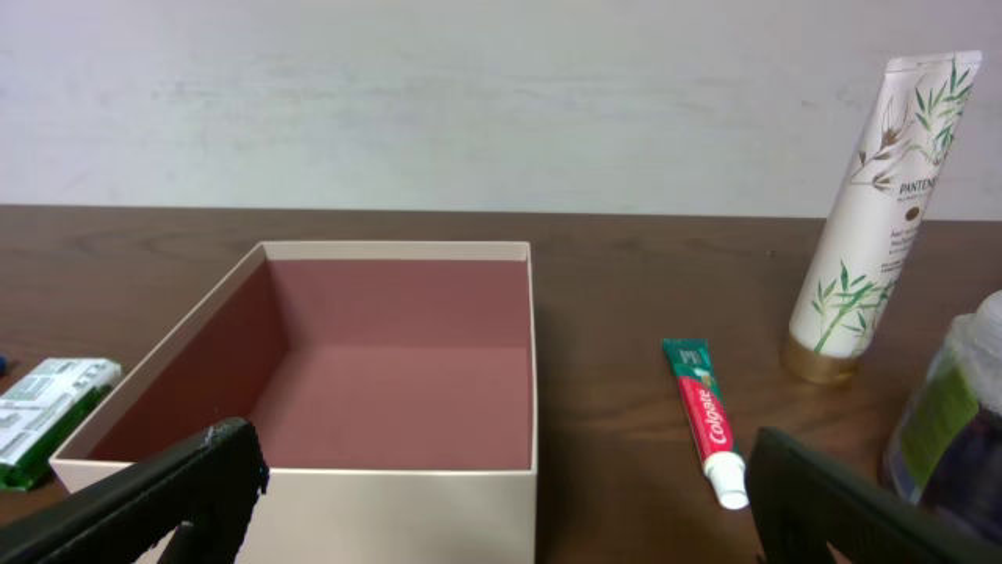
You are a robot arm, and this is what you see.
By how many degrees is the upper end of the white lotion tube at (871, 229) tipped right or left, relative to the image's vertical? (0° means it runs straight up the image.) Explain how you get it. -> Ends: upper (942, 51); lower (812, 381)
Result: right by 21°
